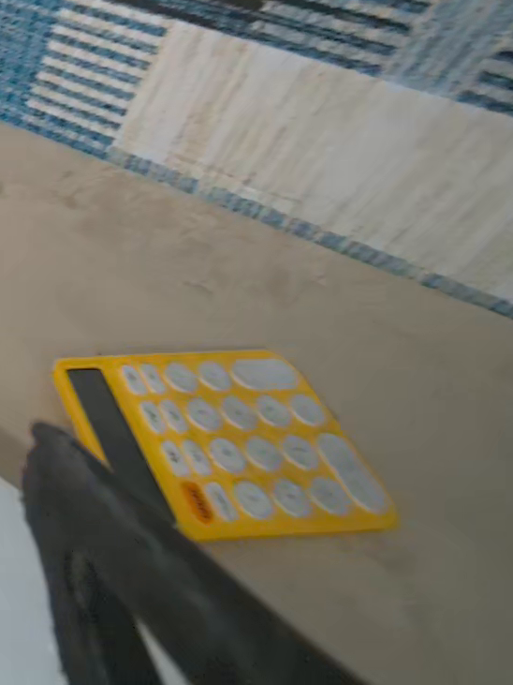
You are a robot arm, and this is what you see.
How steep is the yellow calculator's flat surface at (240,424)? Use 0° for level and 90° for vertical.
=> 3°
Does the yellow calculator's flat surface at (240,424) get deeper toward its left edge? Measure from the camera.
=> nope
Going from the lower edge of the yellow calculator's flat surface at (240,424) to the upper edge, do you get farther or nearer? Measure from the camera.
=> farther
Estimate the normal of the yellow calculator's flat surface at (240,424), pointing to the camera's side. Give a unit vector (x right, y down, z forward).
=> (0.50, -0.56, -0.66)
